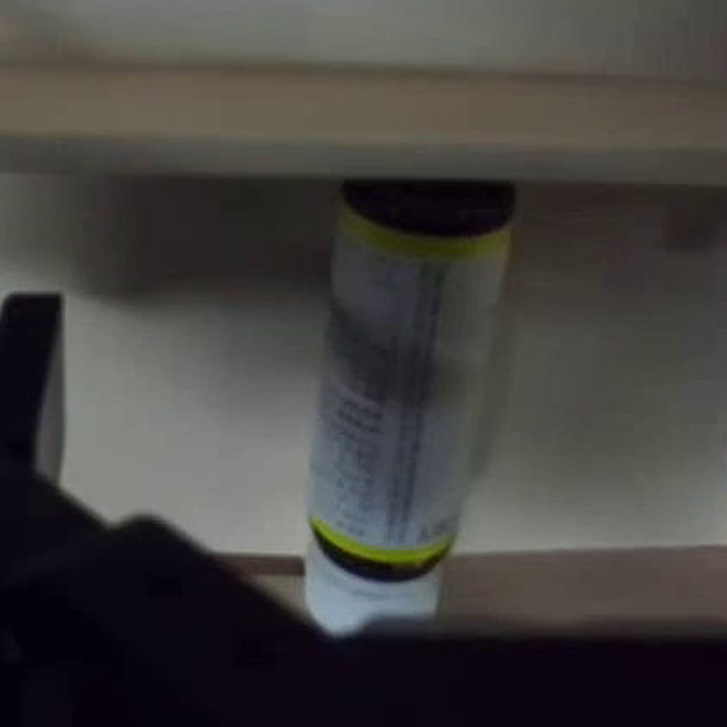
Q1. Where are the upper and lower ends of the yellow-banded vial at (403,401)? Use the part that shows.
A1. (443,173) and (361,638)

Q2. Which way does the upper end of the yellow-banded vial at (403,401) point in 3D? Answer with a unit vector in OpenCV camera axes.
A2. x=0.14, y=-0.83, z=-0.53

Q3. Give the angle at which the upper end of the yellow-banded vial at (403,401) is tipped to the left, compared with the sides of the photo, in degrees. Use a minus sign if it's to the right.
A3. -10

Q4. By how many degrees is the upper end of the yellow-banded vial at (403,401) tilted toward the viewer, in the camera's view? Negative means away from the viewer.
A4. 35

